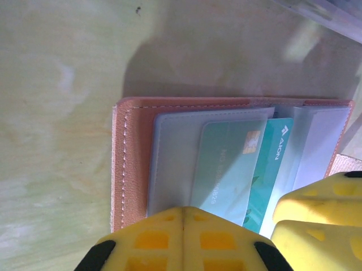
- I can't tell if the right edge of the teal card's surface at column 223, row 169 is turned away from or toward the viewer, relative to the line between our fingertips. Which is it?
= Away.
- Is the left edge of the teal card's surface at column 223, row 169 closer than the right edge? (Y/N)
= Y
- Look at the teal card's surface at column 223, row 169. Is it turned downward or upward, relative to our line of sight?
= Down.
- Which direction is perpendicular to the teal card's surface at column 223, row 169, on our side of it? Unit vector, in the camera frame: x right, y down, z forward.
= (0.49, 0.33, -0.81)
